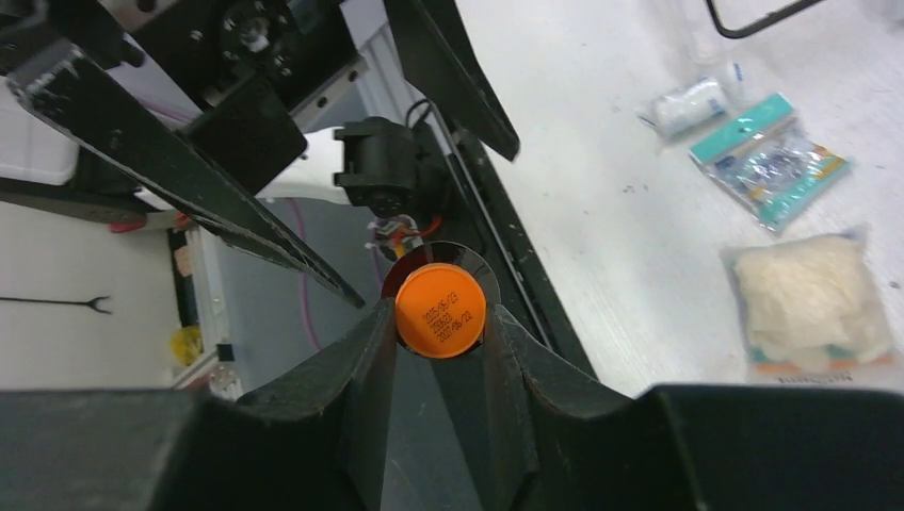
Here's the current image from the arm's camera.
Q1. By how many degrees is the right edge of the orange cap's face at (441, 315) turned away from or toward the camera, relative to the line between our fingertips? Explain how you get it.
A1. Normal (right, down, forward): (0.03, 0.01, -1.00)
Line between the fingertips: (1.00, 0.00, 0.01)
Result: 1 deg away

